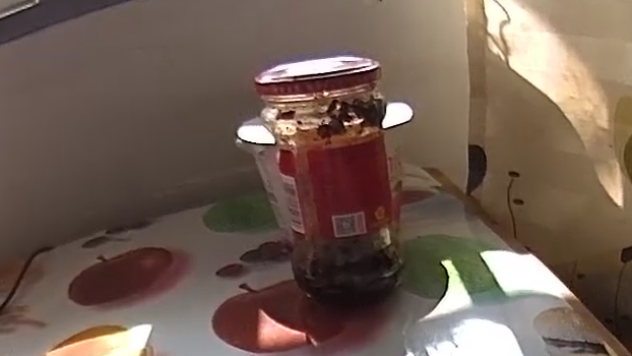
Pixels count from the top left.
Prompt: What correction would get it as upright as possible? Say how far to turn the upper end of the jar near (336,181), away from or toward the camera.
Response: Turn it toward the camera by 1 degree

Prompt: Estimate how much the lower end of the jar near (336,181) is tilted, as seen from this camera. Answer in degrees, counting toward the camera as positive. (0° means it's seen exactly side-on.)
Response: -19

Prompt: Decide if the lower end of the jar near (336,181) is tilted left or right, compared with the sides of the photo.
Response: Right

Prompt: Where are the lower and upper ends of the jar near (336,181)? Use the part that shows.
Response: (352,305) and (316,58)

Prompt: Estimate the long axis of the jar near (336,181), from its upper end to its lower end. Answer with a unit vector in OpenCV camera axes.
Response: [0.14, 0.94, 0.30]

